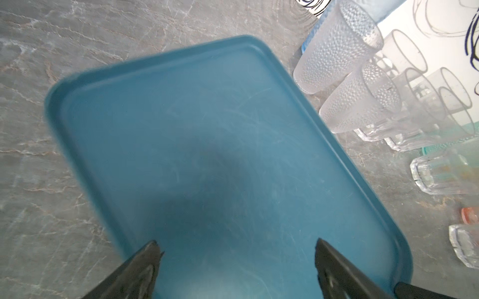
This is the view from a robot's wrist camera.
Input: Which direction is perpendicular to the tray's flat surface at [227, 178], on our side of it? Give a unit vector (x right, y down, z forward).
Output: (0.36, -0.37, -0.86)
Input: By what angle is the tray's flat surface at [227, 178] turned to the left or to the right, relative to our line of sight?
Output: 17 degrees right.
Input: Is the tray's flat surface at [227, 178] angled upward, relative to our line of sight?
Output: Yes.
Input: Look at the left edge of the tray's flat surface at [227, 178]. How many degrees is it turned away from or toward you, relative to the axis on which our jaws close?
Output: 20 degrees toward.
